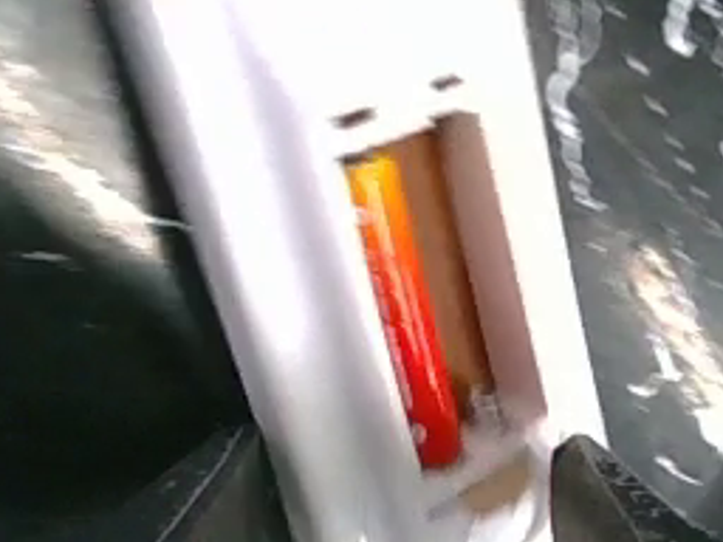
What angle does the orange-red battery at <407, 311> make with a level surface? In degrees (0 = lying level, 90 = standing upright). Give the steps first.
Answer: Ends: lower <446, 465>; upper <367, 156>
Axis, upper to lower (right, down, forward): x=0.24, y=0.91, z=0.34
Up: x=0.48, y=0.17, z=-0.86
Result: 1°
